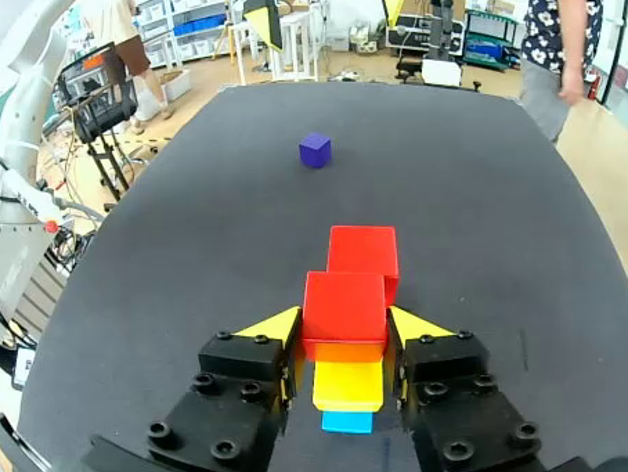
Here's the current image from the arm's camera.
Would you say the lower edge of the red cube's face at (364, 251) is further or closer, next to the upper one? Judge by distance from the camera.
closer

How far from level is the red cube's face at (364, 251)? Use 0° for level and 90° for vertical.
6°

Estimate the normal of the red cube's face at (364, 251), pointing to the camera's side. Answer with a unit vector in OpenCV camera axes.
(-0.11, -0.56, -0.82)

